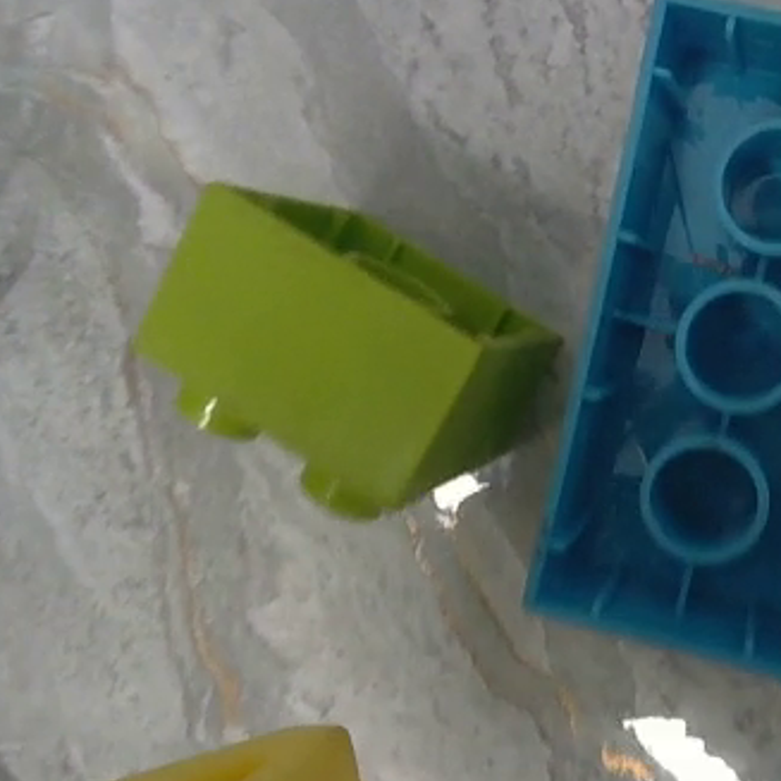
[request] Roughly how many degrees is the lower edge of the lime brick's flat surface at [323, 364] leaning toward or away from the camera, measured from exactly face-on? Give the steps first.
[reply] Normal (right, down, forward): (-0.40, 0.08, -0.91)
Result: Away by 4 degrees
